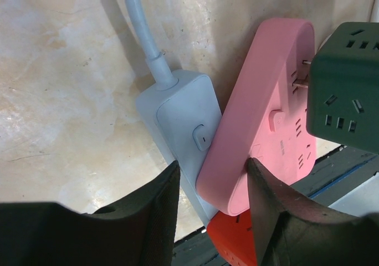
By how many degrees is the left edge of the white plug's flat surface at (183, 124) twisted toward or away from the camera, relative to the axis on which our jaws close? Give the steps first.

Normal (right, down, forward): (0.59, 0.32, -0.74)
Line between the fingertips: (0.99, 0.00, -0.11)
Result: toward by 41°

